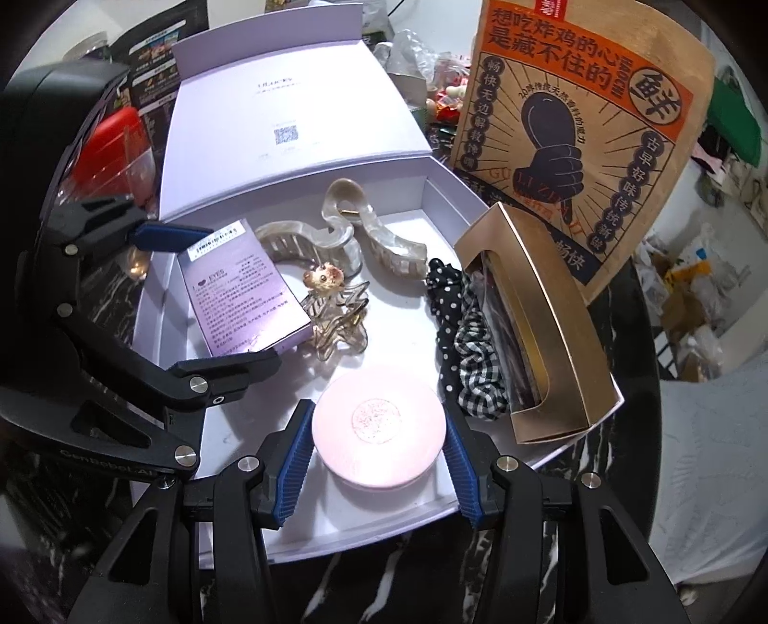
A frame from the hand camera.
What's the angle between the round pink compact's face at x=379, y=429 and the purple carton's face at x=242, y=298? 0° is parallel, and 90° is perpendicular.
14°
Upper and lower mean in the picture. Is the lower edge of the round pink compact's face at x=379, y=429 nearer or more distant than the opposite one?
Nearer
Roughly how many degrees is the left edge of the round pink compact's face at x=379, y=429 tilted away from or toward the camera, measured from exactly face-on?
Away by 1°
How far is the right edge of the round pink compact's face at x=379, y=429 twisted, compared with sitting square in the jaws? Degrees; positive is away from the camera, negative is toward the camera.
-2
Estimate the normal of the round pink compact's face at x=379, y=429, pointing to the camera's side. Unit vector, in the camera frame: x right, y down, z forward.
[-0.01, -0.67, -0.74]
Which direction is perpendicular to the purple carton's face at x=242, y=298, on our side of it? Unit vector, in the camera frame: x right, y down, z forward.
[0.15, -0.51, -0.84]
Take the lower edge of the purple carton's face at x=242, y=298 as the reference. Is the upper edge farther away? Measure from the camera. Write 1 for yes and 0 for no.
1
